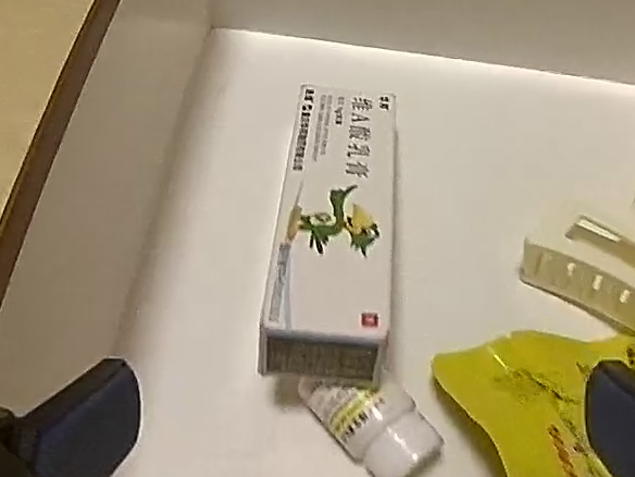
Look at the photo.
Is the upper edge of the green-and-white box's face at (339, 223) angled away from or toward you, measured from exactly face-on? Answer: away
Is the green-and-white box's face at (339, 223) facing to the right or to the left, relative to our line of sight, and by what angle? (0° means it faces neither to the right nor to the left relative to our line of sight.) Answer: right by 6 deg
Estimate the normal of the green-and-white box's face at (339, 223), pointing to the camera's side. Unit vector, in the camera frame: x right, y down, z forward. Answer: (0.06, -0.69, -0.73)
